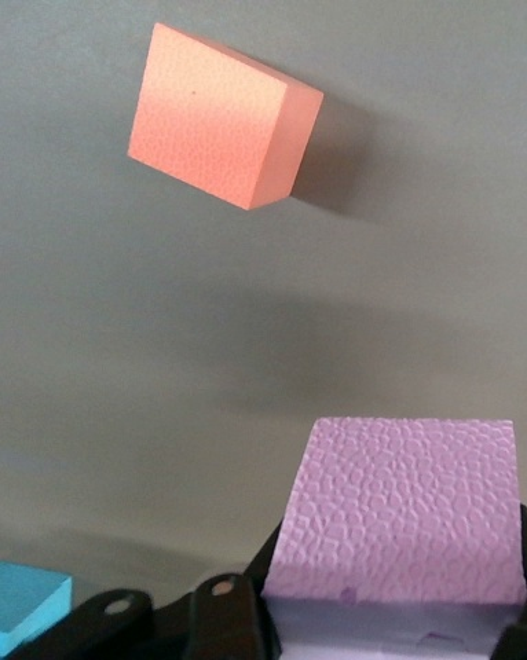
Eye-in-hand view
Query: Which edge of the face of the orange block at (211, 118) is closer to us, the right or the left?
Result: right
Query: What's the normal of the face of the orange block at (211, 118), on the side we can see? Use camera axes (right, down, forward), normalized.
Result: (-0.34, 0.34, -0.88)
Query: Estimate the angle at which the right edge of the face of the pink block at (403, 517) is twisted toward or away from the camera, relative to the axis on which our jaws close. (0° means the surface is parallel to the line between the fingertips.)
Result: 1 deg toward
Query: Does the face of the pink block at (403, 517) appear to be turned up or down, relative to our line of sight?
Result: up
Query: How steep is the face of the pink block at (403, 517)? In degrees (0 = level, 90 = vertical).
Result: 79 deg
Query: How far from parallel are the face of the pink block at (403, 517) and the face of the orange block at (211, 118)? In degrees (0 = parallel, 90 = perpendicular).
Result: 80 deg
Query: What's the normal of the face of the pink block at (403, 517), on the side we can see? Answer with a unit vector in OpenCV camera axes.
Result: (-0.19, -0.86, -0.47)
